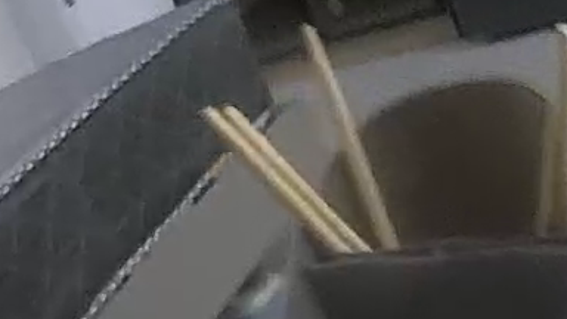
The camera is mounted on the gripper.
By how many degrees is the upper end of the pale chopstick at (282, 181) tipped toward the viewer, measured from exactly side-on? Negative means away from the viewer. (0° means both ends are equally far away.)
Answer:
5
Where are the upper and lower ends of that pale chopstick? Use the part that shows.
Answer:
(210, 103) and (356, 257)
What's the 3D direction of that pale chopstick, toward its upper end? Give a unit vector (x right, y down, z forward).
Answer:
x=-0.70, y=-0.71, z=-0.07
